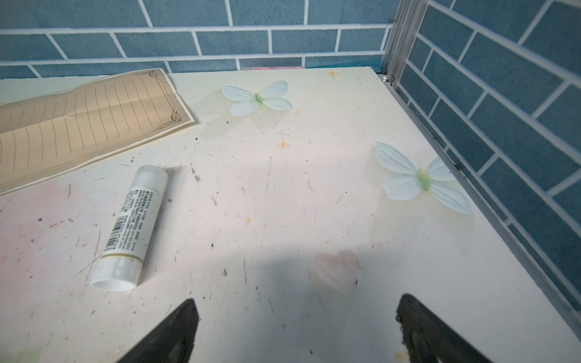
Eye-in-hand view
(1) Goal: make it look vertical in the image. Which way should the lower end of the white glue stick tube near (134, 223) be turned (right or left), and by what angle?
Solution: turn it right by 20 degrees
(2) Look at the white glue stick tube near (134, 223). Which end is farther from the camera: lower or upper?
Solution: the upper end
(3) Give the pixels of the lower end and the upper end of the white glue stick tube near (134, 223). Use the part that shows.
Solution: (110, 290) and (155, 166)
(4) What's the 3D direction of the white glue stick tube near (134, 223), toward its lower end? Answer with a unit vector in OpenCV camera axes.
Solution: x=0.11, y=0.76, z=-0.64
